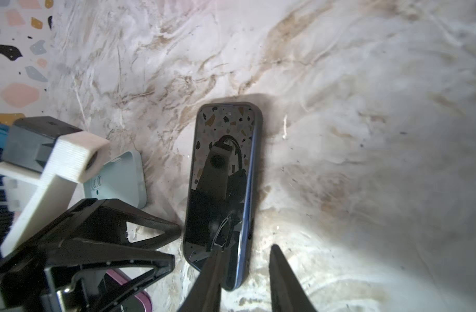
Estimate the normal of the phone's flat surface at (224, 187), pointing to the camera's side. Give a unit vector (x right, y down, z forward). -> x=-0.53, y=-0.03, z=-0.85
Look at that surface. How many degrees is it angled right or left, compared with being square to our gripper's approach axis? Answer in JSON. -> {"direction": "left", "degrees": 33}
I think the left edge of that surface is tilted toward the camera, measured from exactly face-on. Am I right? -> no
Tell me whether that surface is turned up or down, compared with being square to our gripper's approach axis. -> up
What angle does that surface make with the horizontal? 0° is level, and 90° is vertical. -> 1 degree
